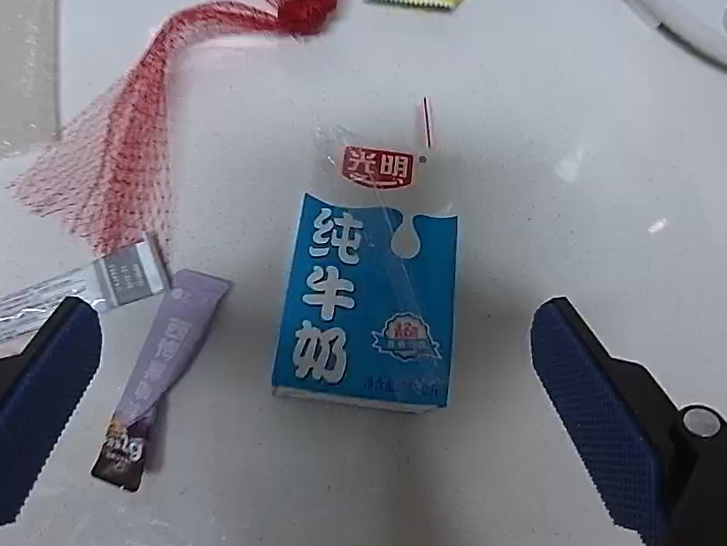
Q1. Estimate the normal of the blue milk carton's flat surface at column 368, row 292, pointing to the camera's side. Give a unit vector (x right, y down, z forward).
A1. x=0.15, y=-0.31, z=-0.94

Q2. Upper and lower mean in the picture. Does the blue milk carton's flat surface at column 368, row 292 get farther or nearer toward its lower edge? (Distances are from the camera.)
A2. Nearer

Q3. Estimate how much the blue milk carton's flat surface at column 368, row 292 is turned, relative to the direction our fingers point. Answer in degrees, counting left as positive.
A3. -6

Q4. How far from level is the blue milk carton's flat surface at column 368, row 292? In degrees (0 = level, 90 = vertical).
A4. 2 degrees

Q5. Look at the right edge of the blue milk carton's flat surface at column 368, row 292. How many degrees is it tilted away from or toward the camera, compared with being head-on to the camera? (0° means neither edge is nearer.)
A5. 10 degrees away

